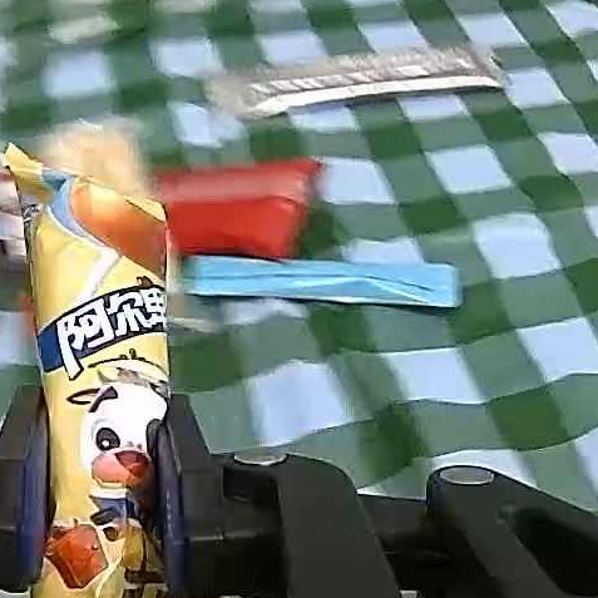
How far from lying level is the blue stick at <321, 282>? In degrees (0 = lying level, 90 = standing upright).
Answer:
2°
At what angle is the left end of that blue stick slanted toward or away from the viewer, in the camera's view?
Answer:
toward by 4°
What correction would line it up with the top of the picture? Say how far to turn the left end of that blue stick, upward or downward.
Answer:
turn it down by 3°
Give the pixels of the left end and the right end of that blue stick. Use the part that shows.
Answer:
<180, 275> and <462, 288>
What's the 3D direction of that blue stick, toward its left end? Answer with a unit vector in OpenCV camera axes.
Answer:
x=-1.00, y=-0.05, z=-0.04
